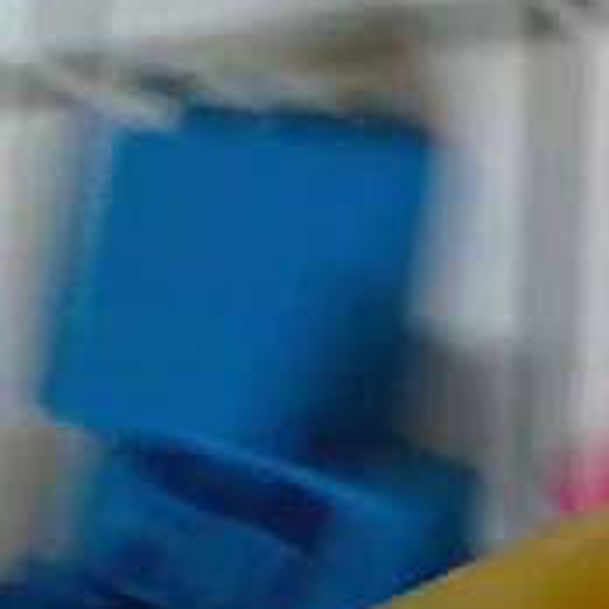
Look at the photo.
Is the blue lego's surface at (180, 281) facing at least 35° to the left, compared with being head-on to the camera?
Yes
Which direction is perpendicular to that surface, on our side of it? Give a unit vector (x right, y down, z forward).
(-0.74, -0.03, -0.67)
